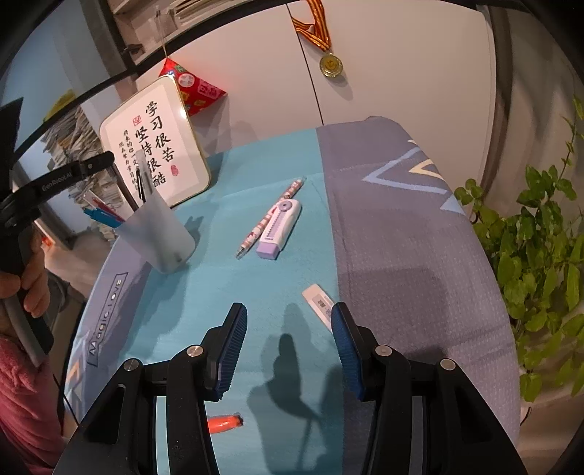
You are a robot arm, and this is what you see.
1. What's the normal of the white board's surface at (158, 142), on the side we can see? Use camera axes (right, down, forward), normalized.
(0.08, 0.35, -0.93)
